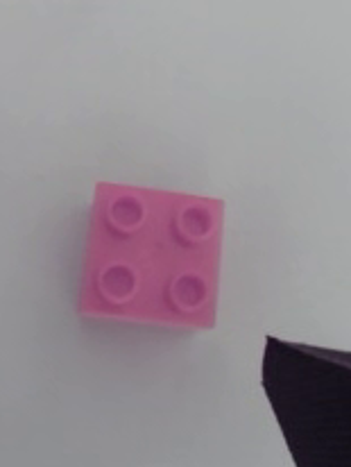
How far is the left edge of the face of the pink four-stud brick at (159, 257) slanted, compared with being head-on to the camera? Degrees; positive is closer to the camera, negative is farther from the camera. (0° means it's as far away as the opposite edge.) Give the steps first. Normal (right, down, forward): [0.12, -0.15, -0.98]
Result: 5
